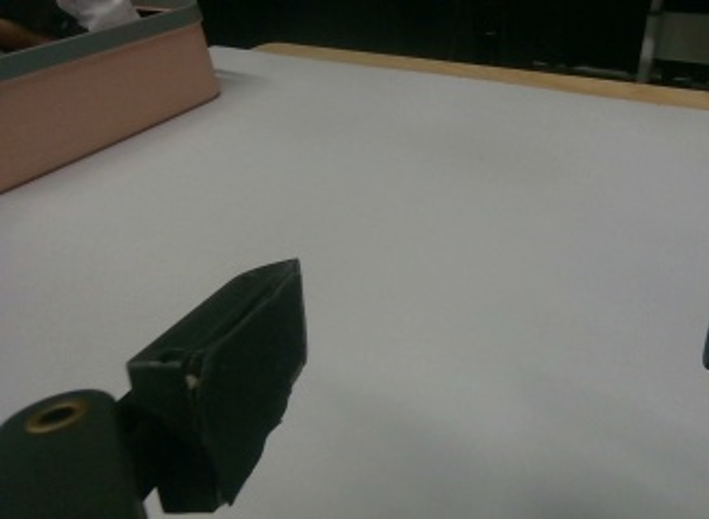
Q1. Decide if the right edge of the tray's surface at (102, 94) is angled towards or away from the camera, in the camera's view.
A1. away

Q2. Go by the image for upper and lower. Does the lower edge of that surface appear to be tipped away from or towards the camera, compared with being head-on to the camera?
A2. away

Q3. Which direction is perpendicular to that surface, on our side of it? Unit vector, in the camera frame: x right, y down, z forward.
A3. x=0.78, y=0.34, z=-0.52

